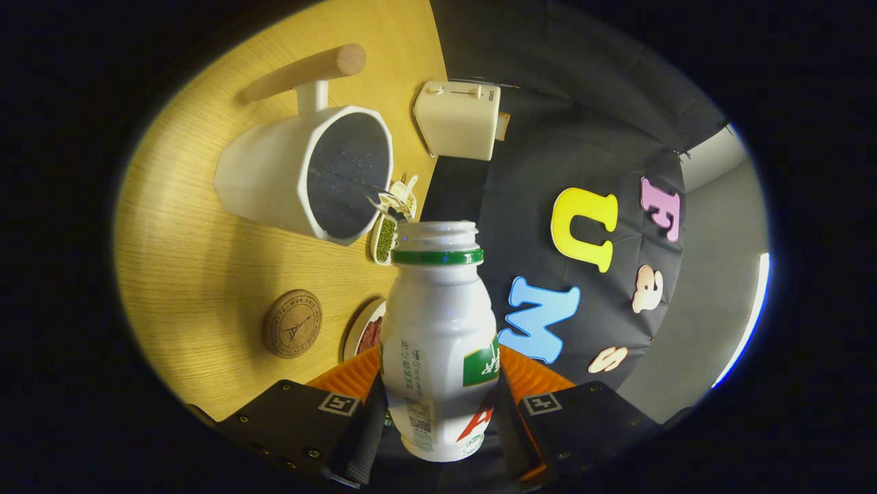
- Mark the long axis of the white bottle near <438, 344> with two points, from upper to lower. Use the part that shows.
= <435, 221> and <443, 461>
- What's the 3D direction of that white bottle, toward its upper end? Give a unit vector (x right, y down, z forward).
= [-0.02, -1.00, 0.07]
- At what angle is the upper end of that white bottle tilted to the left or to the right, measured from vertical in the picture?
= 2 degrees left
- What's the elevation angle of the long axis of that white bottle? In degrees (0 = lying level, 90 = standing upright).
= 13 degrees
